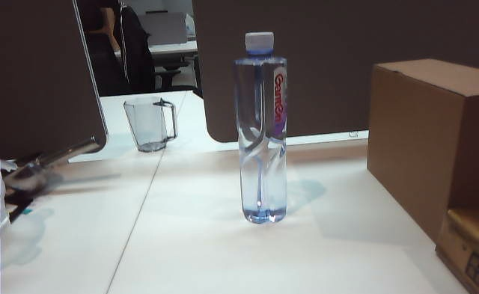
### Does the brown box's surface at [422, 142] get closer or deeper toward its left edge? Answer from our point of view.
Deeper

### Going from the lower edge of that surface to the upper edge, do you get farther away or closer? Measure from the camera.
Closer

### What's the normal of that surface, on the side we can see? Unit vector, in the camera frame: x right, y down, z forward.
x=-0.99, y=0.11, z=0.02

